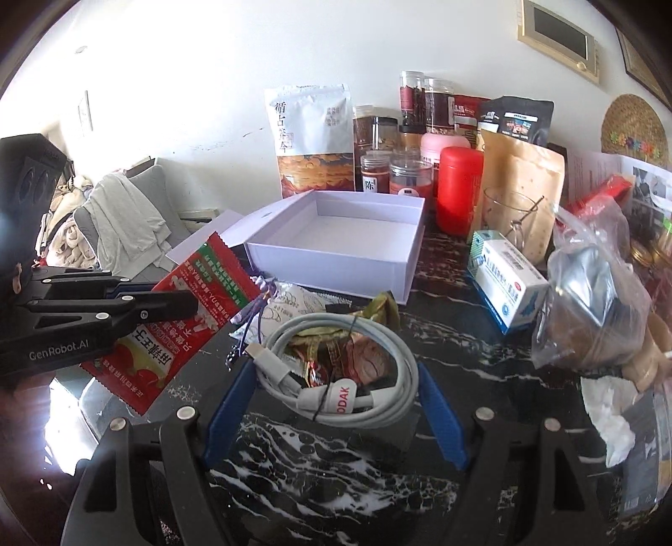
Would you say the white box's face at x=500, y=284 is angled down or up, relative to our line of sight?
down
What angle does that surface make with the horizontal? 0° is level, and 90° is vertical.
90 degrees
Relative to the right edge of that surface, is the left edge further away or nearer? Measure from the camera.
further away
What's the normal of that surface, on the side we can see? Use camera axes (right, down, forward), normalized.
(-0.99, 0.10, -0.01)
